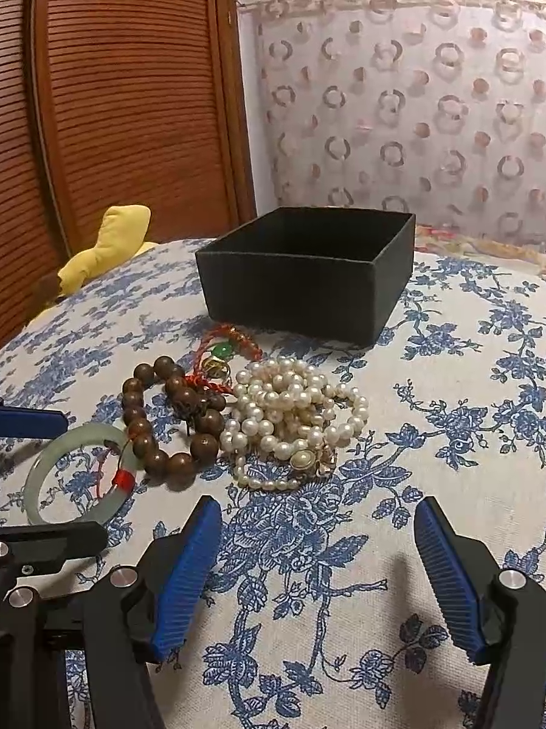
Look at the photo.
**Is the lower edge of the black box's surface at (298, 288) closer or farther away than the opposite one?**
farther away

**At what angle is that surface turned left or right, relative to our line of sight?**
left by 29 deg

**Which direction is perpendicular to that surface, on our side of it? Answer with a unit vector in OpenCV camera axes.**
(-0.47, 0.58, -0.66)

